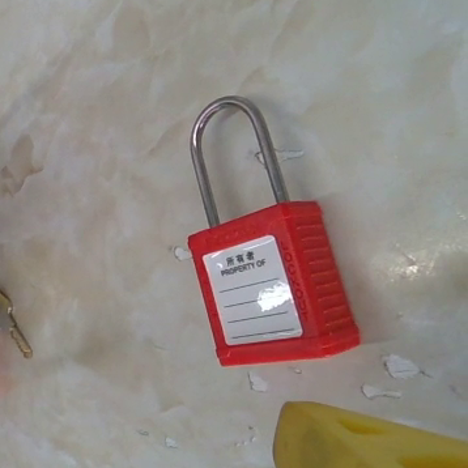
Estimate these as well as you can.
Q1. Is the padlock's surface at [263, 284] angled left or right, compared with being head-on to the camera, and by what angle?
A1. 33° left

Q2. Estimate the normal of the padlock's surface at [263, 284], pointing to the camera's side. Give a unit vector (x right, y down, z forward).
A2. x=-0.57, y=0.06, z=-0.82

